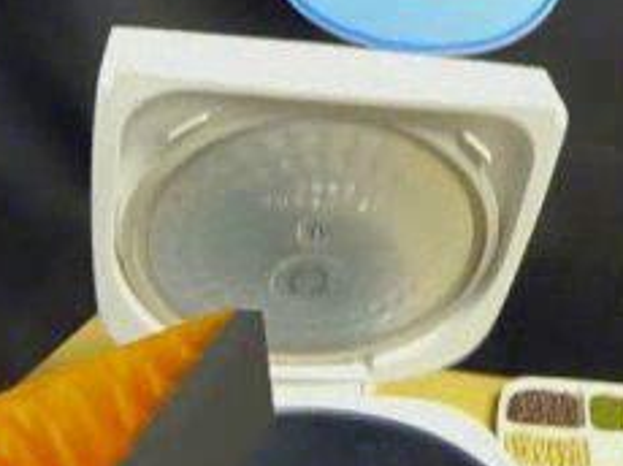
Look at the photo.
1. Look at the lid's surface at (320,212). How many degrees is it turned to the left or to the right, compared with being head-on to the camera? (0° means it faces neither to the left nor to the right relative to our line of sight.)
6° right.
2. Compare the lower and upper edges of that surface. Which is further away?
Lower.
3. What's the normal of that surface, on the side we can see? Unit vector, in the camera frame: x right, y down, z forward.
x=0.08, y=0.66, z=-0.74
